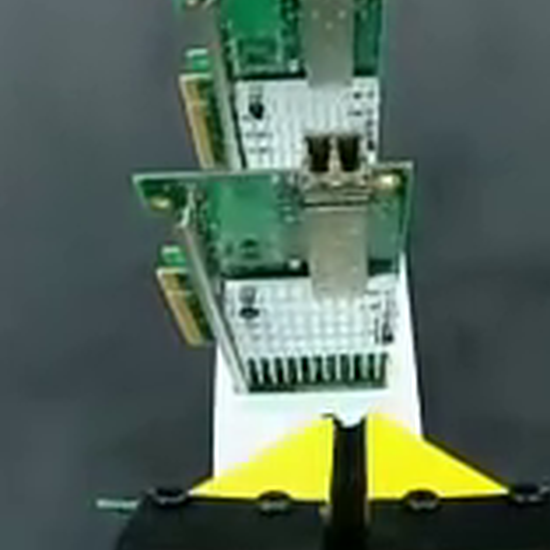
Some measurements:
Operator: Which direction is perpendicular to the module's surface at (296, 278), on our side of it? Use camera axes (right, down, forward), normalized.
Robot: x=-0.08, y=0.86, z=-0.50
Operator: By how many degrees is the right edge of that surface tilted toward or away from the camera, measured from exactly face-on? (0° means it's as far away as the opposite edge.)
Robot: 7 degrees toward
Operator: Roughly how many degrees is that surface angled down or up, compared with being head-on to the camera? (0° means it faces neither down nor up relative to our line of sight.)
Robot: 60 degrees down
